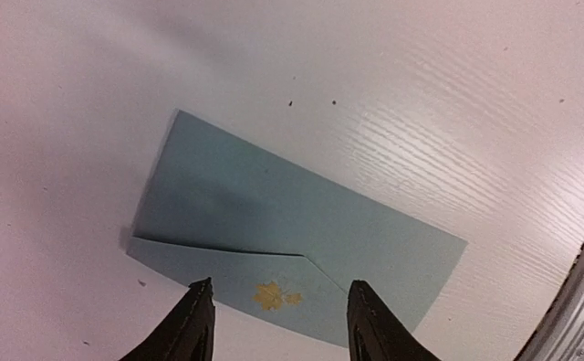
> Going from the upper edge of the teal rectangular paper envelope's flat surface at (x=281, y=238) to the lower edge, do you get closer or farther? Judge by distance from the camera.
farther
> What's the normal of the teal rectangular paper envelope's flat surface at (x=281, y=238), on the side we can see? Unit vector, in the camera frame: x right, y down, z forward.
x=0.02, y=0.17, z=-0.99
